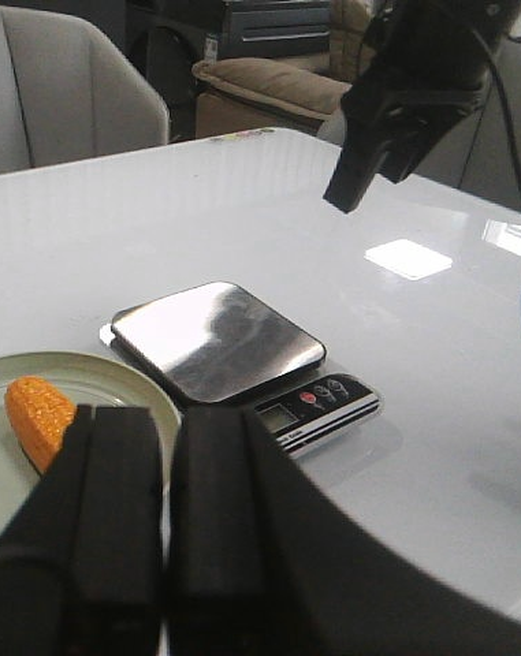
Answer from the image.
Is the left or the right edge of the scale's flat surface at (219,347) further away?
Right
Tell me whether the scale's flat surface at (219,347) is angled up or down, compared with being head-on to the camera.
Up
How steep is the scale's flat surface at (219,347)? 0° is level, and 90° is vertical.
1 degree
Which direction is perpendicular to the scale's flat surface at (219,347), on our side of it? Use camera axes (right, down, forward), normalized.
(0.13, -0.83, -0.54)
